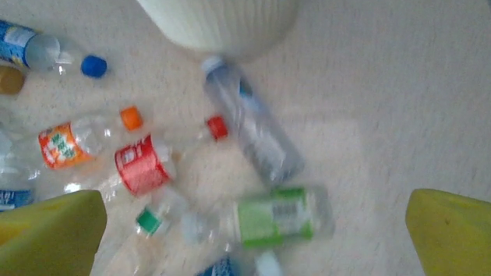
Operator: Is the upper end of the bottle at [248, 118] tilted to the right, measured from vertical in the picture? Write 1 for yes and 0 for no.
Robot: 0
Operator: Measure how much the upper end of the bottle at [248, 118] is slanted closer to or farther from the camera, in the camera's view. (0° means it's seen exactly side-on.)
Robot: farther by 22°
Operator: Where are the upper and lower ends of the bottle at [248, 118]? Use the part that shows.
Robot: [208, 58] and [289, 179]
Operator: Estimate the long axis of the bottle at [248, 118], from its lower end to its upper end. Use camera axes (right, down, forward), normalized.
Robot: x=-0.52, y=-0.80, z=0.31
